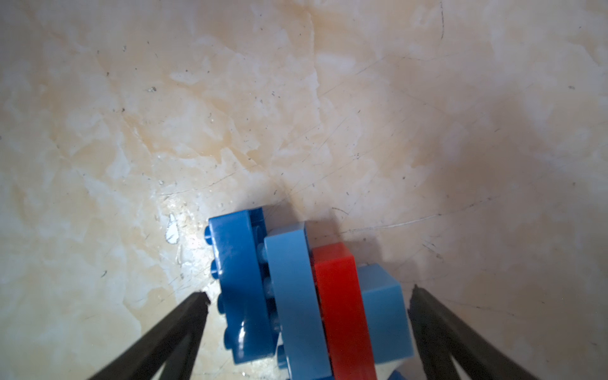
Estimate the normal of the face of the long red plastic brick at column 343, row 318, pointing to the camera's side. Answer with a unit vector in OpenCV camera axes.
[0.00, -0.05, -1.00]
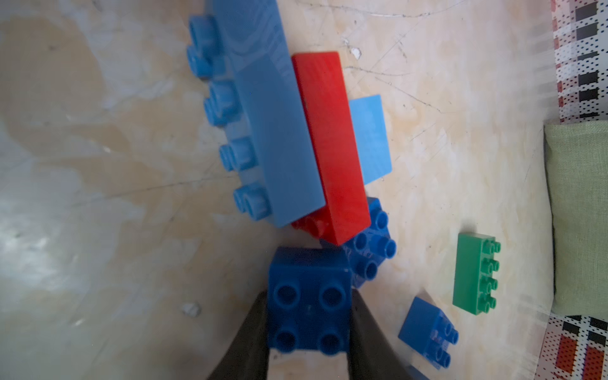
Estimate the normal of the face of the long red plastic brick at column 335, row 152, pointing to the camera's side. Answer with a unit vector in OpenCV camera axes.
[0.49, 0.08, -0.87]
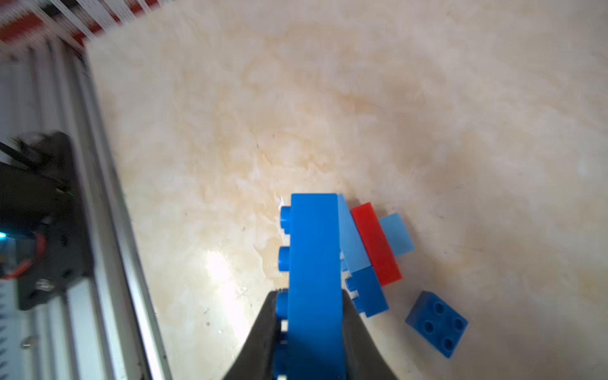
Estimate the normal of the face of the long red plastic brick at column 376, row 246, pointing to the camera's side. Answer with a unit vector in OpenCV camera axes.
[-0.12, -0.34, -0.93]
